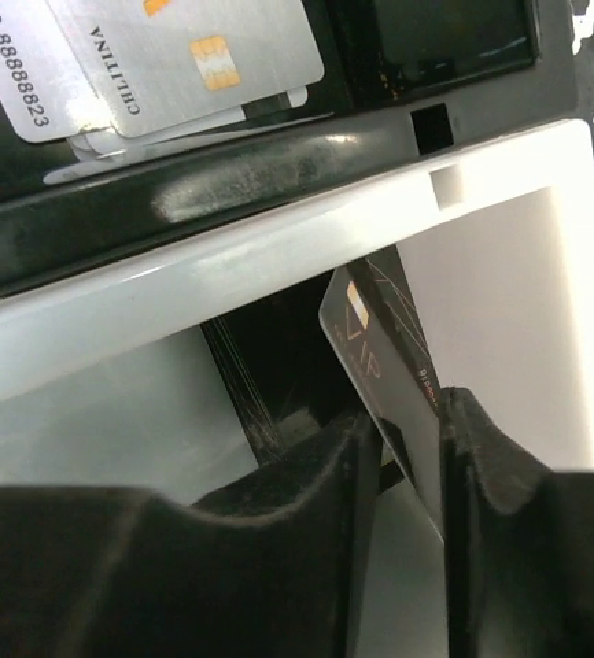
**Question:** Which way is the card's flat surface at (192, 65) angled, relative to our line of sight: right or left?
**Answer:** right

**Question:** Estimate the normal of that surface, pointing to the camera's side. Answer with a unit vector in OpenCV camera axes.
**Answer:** [0.30, 0.22, -0.93]

